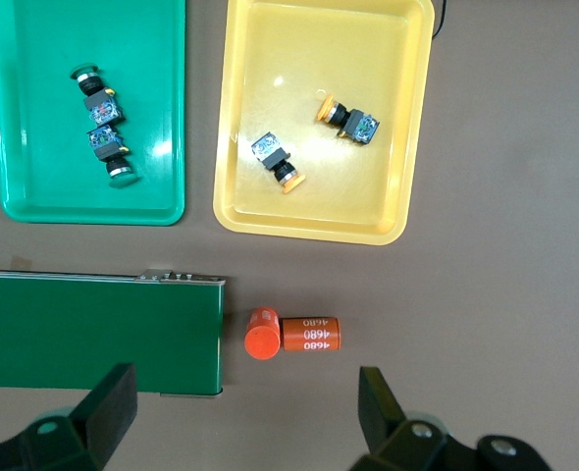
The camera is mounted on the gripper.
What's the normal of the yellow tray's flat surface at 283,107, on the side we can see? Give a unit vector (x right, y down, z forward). [0.04, 0.12, -0.99]
